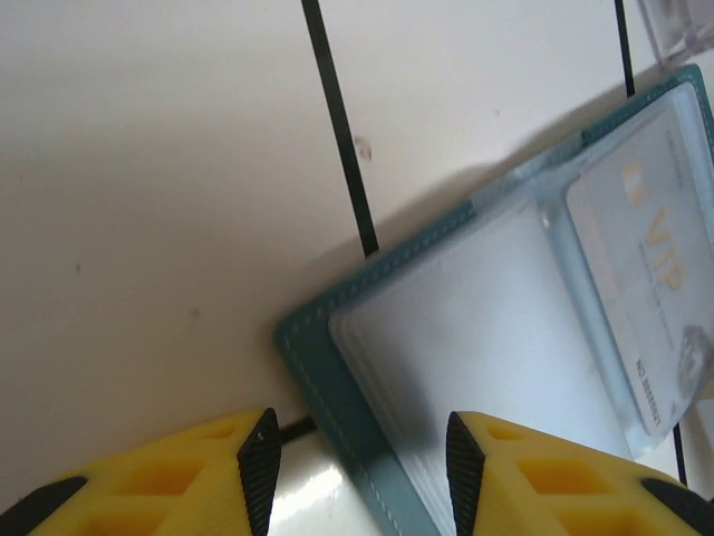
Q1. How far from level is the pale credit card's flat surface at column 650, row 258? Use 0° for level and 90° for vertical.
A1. 4°

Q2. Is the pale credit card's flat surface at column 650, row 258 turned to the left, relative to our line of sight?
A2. nope

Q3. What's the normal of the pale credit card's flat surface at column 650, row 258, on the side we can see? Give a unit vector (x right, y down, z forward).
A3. x=0.42, y=-0.02, z=-0.91

